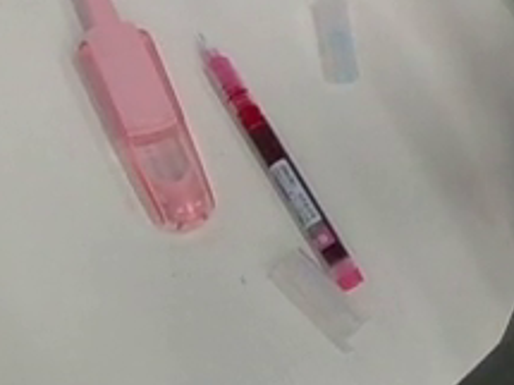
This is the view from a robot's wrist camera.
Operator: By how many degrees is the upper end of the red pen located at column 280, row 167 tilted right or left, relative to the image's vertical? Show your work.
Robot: Ends: upper column 203, row 41; lower column 354, row 288
Result: Left by 31°
